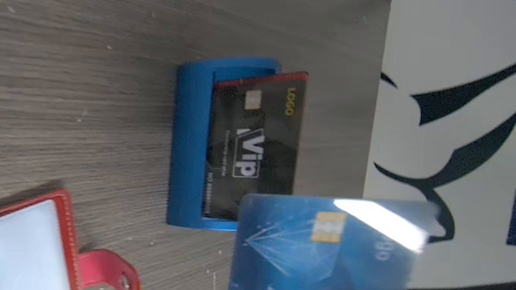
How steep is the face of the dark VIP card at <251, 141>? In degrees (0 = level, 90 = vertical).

57 deg

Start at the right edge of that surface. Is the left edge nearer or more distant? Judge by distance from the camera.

Nearer

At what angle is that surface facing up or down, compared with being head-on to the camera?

Up by 5 deg

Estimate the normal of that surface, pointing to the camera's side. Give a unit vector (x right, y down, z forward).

(0.16, -0.08, -0.98)

